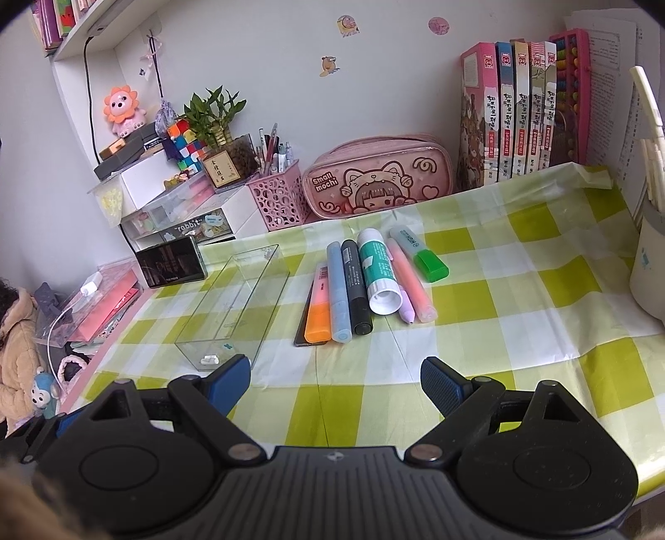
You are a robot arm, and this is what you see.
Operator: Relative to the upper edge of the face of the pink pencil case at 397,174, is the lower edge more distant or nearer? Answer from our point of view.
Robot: More distant
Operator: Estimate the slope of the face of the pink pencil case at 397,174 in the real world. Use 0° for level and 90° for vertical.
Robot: 87°
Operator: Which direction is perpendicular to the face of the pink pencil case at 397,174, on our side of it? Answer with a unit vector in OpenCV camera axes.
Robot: [-0.11, 0.52, -0.85]
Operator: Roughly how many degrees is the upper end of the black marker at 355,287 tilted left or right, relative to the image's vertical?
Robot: 10° left
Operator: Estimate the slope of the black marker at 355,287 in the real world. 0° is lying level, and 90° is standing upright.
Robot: 8°
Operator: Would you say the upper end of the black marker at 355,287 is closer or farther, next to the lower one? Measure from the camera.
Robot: Farther
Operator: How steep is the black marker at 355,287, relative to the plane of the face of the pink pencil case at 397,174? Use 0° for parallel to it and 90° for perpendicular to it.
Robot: 77°
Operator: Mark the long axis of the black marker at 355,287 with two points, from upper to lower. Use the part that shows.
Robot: 347,239 and 363,335
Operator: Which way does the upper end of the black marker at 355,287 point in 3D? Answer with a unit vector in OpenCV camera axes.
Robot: [-0.06, -0.64, 0.77]
